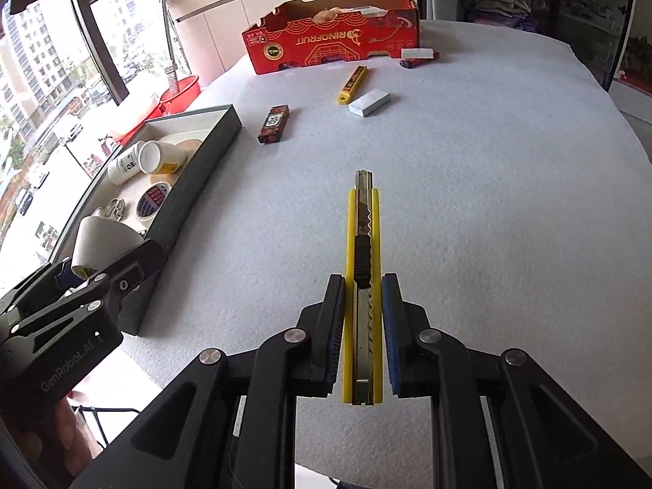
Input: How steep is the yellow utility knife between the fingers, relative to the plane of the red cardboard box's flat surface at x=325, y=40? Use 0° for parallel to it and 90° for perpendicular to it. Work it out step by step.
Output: Ends: lower x=365, y=404; upper x=362, y=170
Axis, upper to lower (right, down, forward): [-0.07, 0.85, -0.52]
Other normal: [-0.11, 0.89, -0.45]
Result: 85 degrees
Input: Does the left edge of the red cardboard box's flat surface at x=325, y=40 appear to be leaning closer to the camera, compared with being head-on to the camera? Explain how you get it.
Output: Normal (right, down, forward): [-0.11, 0.89, -0.45]
Result: no
